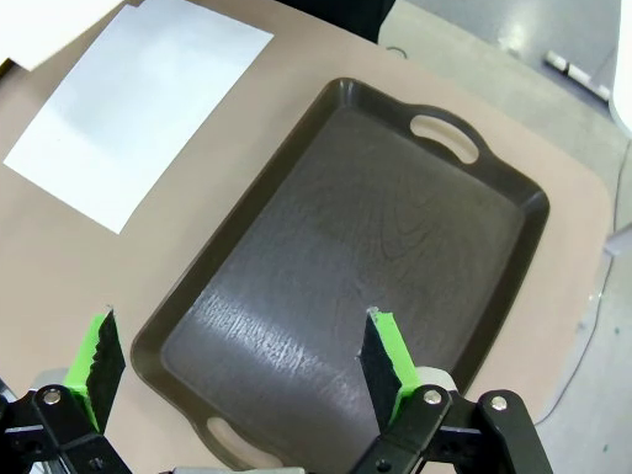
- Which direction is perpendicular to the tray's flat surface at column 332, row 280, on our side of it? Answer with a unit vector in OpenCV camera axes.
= x=0.03, y=-0.29, z=-0.96
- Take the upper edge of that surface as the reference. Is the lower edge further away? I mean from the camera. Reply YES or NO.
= NO
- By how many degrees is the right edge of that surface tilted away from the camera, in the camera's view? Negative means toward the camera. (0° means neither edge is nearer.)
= 4
